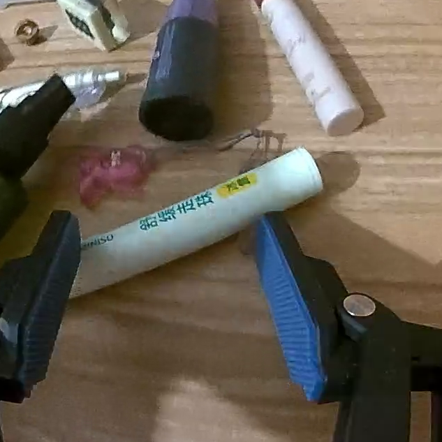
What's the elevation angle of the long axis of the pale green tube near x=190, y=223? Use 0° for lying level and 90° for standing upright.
1 degree
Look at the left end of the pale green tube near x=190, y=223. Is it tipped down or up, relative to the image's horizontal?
down
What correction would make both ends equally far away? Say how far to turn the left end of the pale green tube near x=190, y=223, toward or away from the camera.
0 degrees
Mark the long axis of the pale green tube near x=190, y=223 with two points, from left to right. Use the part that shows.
x=62, y=277 and x=315, y=162
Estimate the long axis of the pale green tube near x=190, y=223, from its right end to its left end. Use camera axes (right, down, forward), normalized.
(-0.90, 0.43, -0.06)
